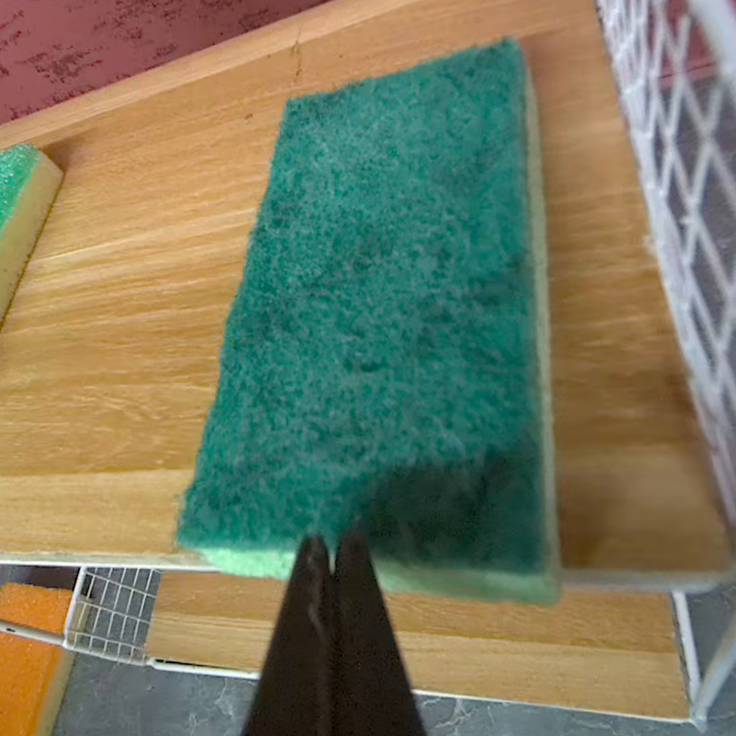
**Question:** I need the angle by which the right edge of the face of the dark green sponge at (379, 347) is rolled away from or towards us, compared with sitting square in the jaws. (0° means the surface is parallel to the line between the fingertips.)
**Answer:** 24° towards us

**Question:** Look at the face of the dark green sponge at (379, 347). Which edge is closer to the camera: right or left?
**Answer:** The right edge

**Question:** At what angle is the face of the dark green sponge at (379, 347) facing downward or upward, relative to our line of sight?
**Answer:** 29° upward

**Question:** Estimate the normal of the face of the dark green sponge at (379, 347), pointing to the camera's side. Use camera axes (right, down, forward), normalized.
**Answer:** x=-0.35, y=-0.43, z=-0.83

